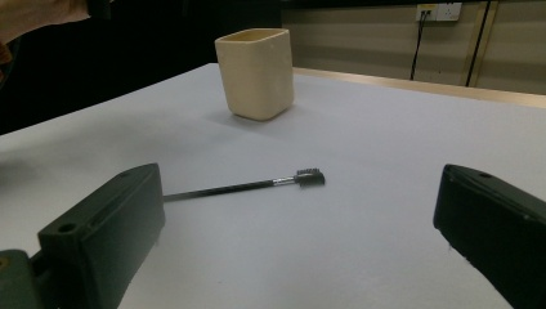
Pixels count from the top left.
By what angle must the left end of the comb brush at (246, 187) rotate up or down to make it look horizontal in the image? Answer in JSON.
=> {"turn": "up", "degrees": 8}
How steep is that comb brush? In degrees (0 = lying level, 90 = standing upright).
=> 1 deg
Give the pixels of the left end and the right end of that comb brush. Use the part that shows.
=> (164, 199) and (324, 175)
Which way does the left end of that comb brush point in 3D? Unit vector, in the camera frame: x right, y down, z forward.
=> (-0.99, 0.15, 0.01)
